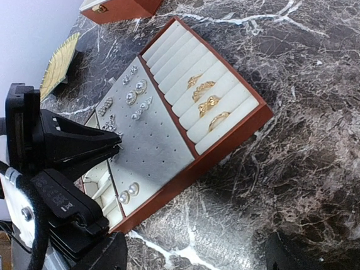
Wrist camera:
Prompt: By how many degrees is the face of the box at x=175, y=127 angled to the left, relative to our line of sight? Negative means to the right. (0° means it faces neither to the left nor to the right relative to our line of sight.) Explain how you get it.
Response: Normal (right, down, forward): (-0.60, -0.25, -0.76)
Result: 40

